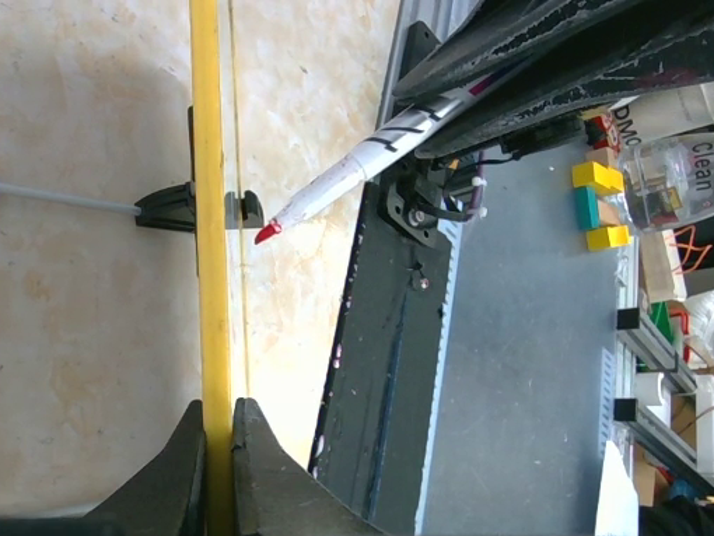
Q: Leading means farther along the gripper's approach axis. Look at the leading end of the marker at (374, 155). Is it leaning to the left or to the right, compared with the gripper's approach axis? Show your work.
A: Ends: right (516, 57); left (253, 239)
Axis, left to right (right, down, forward): [0.82, -0.55, 0.12]
Fingers: [-0.14, -0.69, 0.71]
Result: right
